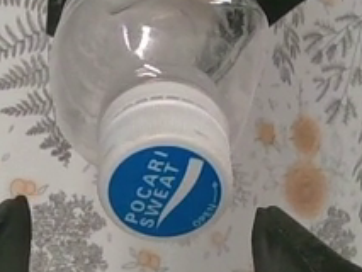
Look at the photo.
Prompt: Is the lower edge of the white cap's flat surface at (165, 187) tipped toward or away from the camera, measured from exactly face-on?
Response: Away from the camera.

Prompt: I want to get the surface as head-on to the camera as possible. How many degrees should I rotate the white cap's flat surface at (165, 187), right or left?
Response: Turn it left by 3°.

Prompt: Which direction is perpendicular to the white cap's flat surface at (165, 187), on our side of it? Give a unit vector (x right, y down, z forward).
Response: x=0.06, y=0.53, z=-0.84

